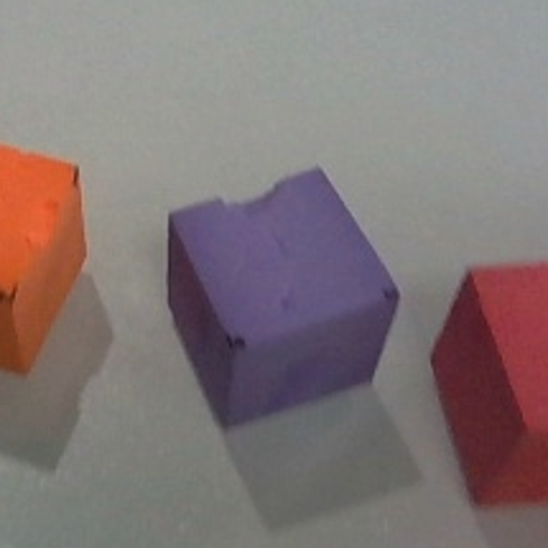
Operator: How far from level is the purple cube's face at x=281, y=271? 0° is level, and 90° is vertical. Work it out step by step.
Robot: Normal (right, down, forward): [0.06, -0.56, -0.83]
Up: [0.09, -0.57, -0.82]
Result: 2°
